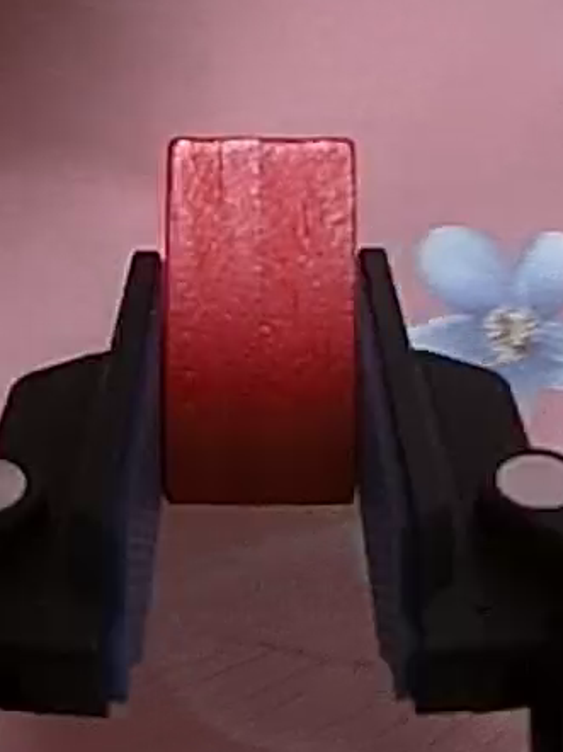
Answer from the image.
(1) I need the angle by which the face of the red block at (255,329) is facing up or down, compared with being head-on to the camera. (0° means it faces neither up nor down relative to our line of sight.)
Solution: down by 1°
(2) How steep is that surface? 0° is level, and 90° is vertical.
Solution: 11°
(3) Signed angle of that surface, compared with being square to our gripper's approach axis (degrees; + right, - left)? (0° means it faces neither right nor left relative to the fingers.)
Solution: -1
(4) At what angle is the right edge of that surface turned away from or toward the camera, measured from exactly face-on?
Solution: 0°
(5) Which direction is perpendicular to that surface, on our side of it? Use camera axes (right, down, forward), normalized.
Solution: (0.02, 0.06, -1.00)
